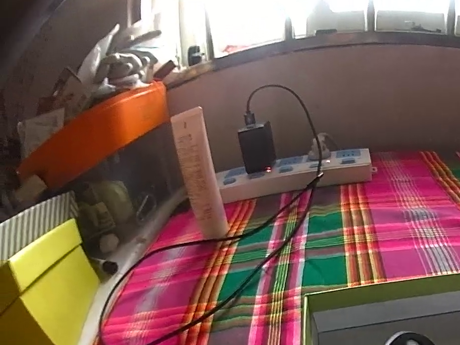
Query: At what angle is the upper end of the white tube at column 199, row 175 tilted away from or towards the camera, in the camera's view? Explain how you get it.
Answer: Ends: upper column 185, row 110; lower column 218, row 239
Axis, lower to upper (right, down, forward): (-0.27, -0.95, -0.19)
Result: Towards by 10 degrees
